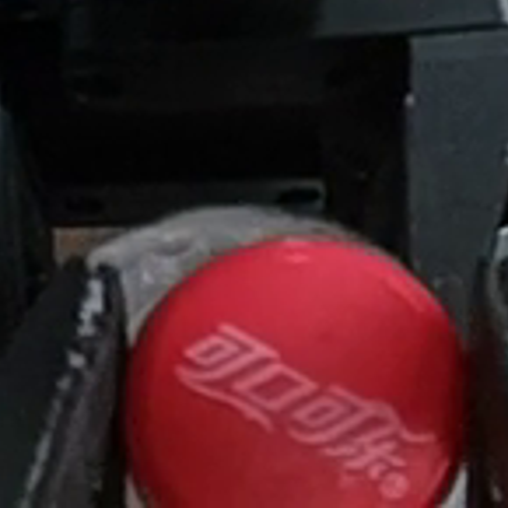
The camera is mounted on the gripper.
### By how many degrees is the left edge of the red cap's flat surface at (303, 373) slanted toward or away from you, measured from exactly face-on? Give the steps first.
Normal (right, down, forward): [0.00, -0.11, -0.99]
Result: Toward by 2 deg.

